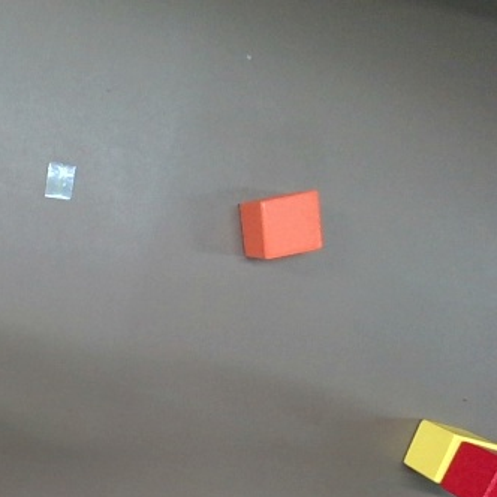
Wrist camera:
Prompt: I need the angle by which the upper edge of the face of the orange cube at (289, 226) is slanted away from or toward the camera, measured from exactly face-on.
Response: 1 degree toward

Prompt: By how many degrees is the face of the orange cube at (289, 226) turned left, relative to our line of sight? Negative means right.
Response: -25

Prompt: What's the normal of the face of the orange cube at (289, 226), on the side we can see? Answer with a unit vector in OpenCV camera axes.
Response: [0.37, 0.05, -0.93]

